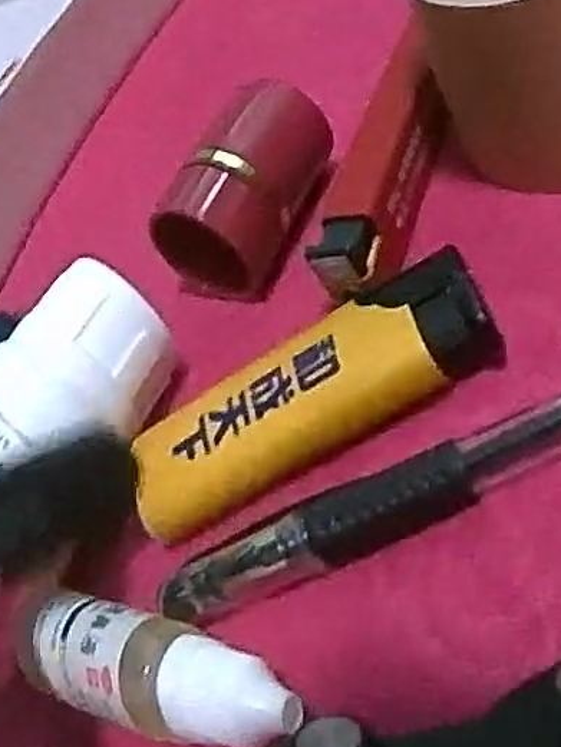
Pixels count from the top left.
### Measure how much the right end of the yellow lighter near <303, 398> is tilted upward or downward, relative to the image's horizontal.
Upward by 31°

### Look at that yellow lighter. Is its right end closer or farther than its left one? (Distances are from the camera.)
Closer

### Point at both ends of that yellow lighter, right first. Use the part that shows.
<481, 296> and <132, 504>

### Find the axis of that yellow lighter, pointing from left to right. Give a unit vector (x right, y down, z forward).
x=0.84, y=-0.47, z=-0.29

